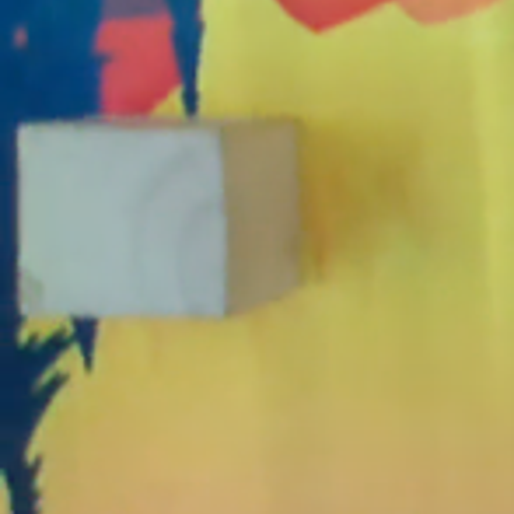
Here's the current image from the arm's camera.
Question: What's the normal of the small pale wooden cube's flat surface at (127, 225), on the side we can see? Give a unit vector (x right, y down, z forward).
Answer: [-0.36, 0.12, -0.92]

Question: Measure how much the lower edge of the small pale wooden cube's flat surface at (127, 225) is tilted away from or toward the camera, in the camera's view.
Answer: away from the camera by 6 deg

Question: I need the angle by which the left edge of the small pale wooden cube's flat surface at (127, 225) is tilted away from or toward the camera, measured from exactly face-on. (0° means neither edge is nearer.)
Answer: away from the camera by 25 deg

